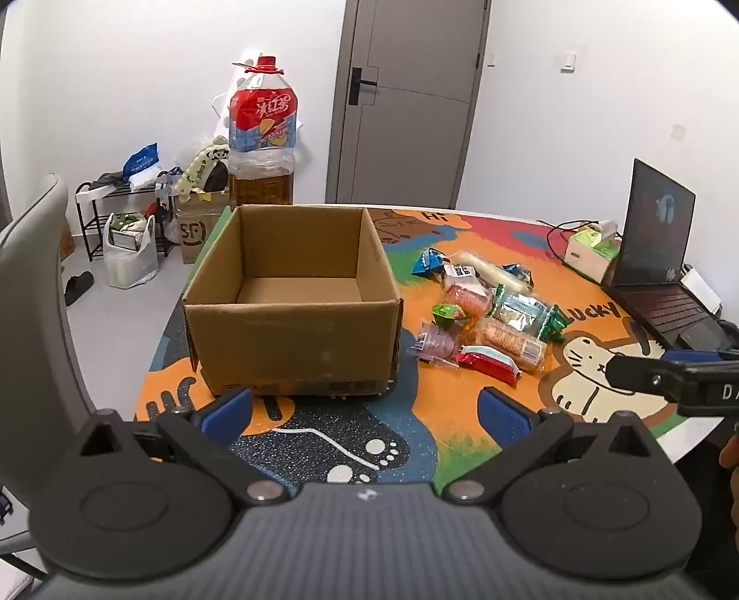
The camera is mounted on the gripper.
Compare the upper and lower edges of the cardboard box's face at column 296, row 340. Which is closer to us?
Upper.

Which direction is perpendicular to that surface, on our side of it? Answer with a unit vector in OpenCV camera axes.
(0.15, 0.57, -0.81)

